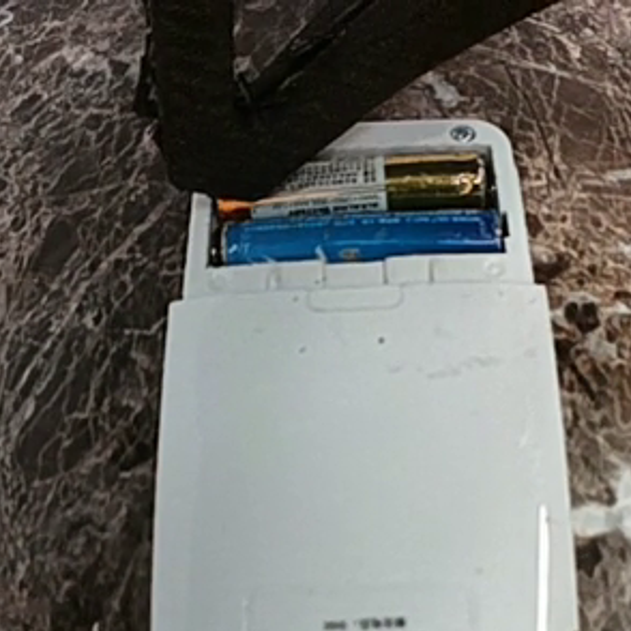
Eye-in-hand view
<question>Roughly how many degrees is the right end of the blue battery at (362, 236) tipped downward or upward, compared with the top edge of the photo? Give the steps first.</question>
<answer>Ends: right (503, 234); left (221, 244)
Result: Upward by 2°</answer>
